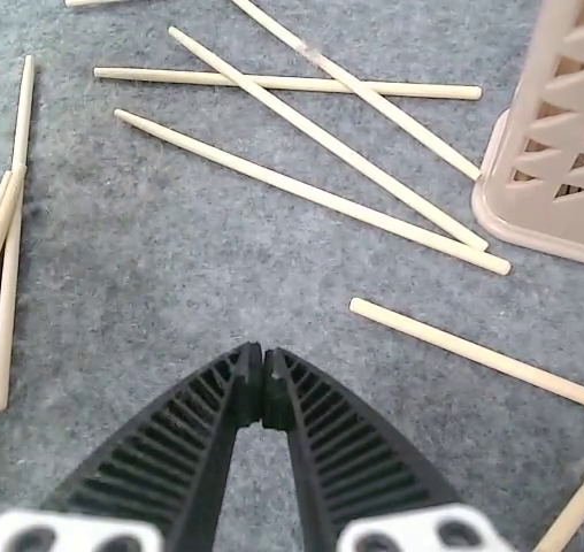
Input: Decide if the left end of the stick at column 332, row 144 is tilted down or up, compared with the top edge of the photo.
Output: Up.
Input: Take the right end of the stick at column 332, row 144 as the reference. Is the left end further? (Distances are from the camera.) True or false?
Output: True.
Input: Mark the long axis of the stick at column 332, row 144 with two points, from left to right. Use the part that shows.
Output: column 168, row 30 and column 485, row 248
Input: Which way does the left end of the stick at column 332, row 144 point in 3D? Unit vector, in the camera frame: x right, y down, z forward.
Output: (-0.69, -0.60, 0.40)
